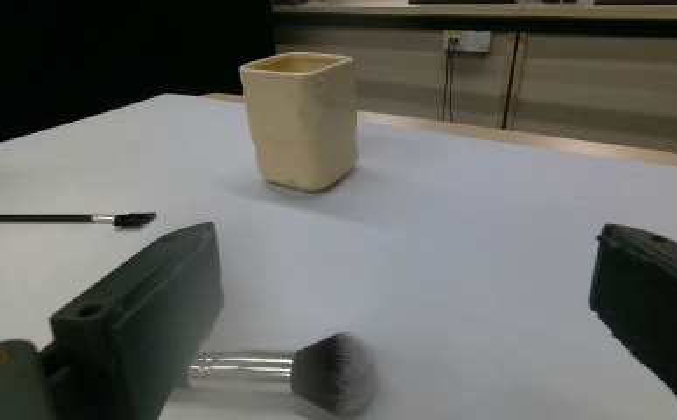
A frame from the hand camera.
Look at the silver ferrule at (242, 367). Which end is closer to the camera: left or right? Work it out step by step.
Ends: right (292, 366); left (189, 368)
Axis, left to right (right, down, forward): [0.98, -0.07, -0.19]
Result: Right.
